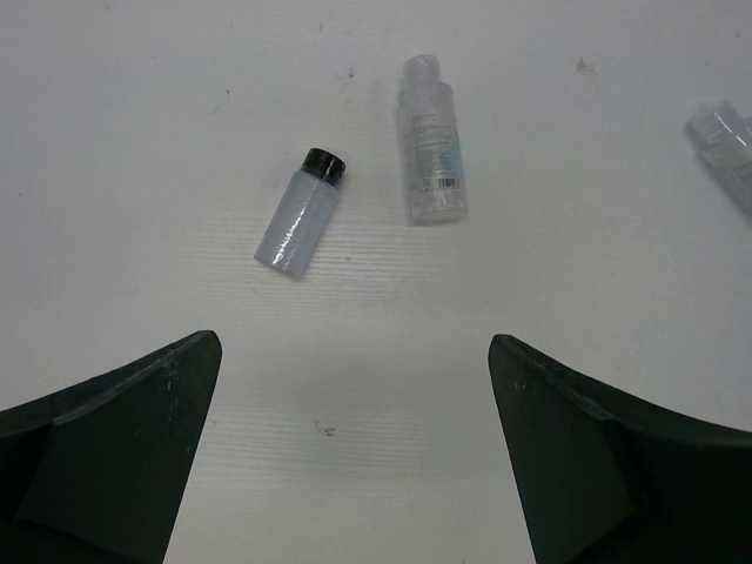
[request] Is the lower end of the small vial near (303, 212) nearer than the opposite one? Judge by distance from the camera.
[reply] yes
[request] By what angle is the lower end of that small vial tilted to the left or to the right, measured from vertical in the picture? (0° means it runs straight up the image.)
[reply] 25 degrees left
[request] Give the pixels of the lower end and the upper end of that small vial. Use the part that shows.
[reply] (276, 269) and (330, 153)
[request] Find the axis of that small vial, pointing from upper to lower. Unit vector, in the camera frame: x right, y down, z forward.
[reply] (-0.41, 0.91, -0.10)
